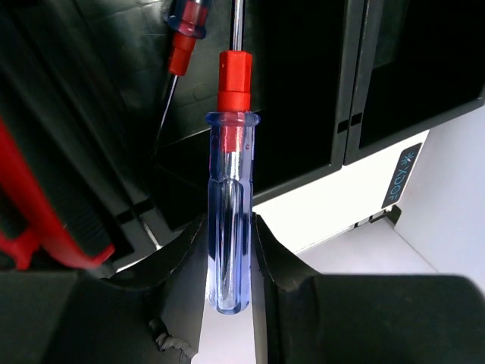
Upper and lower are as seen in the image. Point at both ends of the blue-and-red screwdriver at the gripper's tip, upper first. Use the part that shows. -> (238, 0) and (225, 313)
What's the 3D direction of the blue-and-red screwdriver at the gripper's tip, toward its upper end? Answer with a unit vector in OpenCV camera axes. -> x=0.05, y=-0.98, z=-0.17
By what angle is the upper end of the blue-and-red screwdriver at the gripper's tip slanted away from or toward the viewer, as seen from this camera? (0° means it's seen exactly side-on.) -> 8 deg toward.
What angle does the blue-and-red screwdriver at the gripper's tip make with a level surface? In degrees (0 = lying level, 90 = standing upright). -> 29 deg.
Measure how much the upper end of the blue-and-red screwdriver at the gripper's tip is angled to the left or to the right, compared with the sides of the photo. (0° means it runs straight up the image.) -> 3 deg right.
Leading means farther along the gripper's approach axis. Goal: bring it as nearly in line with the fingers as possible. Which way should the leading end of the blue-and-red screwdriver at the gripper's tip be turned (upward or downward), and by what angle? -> Turn it 50 deg down.
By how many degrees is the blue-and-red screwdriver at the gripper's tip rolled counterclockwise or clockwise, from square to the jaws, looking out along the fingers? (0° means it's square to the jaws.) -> 3 deg CW.
